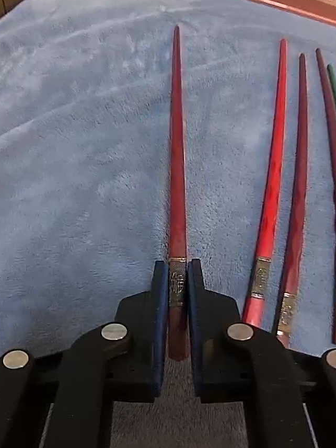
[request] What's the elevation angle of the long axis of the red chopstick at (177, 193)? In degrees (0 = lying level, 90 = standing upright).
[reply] 3 degrees
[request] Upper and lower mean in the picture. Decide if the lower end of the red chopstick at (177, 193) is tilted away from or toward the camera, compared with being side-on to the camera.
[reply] Toward the camera
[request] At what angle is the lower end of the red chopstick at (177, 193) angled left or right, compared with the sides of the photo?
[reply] 0 degrees
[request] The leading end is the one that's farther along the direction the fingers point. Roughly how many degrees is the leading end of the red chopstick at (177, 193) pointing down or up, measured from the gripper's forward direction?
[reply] Up by 40 degrees
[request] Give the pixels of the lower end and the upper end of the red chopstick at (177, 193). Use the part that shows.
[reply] (178, 360) and (175, 25)
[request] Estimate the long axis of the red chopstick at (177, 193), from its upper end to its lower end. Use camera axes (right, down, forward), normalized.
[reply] (-0.01, 0.88, -0.47)
